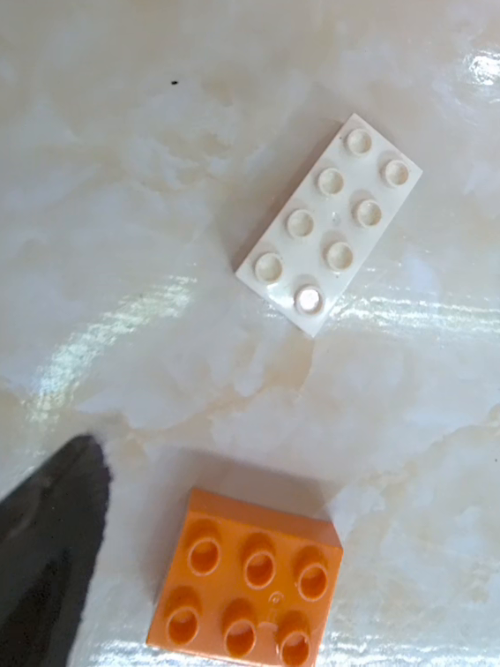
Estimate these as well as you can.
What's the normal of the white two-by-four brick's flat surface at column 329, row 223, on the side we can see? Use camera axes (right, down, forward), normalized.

[0.02, 0.08, -1.00]

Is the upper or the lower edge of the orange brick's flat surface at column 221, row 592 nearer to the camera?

the upper edge

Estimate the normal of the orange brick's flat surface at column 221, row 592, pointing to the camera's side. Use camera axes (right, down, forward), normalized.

[0.02, 0.10, -0.99]

